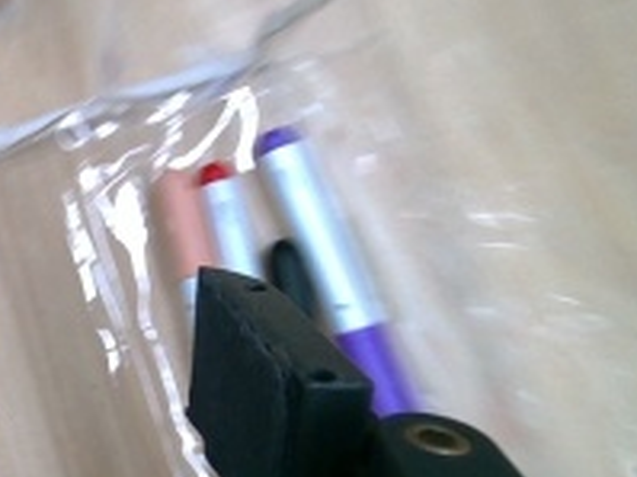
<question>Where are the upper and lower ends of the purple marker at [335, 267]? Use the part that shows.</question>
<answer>[273, 129] and [400, 414]</answer>
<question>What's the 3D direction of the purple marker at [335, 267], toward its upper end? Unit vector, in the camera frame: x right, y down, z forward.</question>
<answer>(-0.38, -0.91, 0.14)</answer>
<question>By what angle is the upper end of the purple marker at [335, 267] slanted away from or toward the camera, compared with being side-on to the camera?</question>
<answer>away by 6°</answer>
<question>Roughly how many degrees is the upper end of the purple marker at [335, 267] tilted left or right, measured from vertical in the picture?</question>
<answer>left by 24°</answer>
